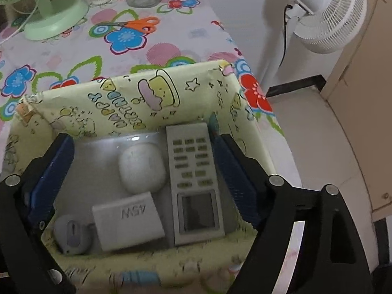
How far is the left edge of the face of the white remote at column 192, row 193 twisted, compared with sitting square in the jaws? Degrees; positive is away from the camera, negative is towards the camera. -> 5
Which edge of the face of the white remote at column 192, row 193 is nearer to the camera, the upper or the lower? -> the lower edge
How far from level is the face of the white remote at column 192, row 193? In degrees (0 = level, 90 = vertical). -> 4 degrees
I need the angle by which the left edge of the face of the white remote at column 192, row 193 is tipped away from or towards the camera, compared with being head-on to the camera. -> 7 degrees towards the camera
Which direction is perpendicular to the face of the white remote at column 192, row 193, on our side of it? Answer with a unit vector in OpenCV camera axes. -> [0.12, -0.40, -0.91]
